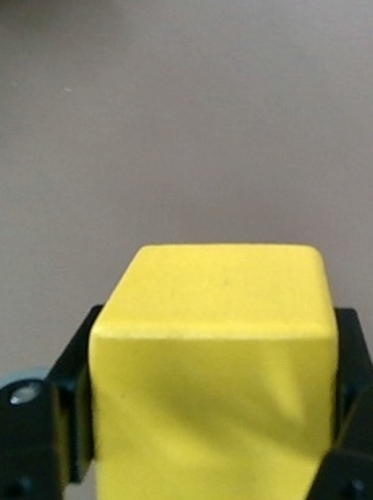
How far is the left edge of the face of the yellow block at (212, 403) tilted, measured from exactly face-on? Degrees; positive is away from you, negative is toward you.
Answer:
6
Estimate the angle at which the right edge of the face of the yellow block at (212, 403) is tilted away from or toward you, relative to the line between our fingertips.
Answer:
Toward by 1 deg.
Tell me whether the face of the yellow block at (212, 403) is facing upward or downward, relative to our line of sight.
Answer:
Down.
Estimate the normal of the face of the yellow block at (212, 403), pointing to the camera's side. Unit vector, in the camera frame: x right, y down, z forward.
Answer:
(-0.14, 0.28, -0.95)
